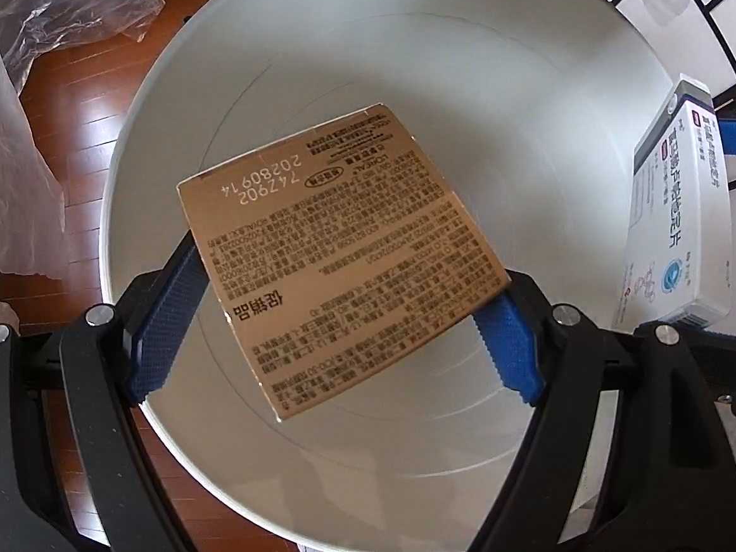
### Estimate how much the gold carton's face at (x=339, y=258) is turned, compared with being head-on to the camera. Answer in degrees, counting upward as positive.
17

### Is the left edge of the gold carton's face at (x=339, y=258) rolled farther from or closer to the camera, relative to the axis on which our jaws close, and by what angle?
2° closer to the camera

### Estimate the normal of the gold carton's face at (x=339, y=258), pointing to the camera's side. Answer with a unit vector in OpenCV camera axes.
x=0.13, y=-0.25, z=-0.96

